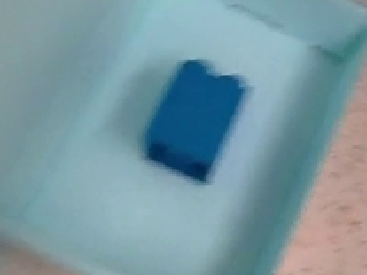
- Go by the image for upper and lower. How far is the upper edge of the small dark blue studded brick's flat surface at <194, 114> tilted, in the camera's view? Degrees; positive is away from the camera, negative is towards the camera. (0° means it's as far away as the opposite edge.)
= 21
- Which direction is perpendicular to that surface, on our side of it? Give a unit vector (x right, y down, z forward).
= [0.05, -0.33, -0.94]
